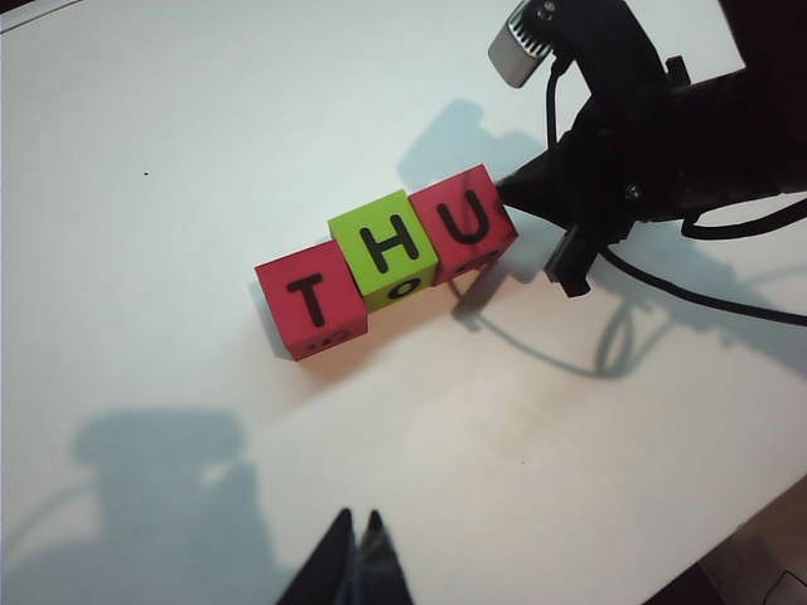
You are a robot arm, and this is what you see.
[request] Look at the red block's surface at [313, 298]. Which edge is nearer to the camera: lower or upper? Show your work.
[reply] Normal (right, down, forward): x=0.06, y=-0.25, z=-0.97
Result: the lower edge
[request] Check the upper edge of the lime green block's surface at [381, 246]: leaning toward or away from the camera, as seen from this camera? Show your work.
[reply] Normal (right, down, forward): x=0.03, y=-0.26, z=-0.97
Result: away from the camera
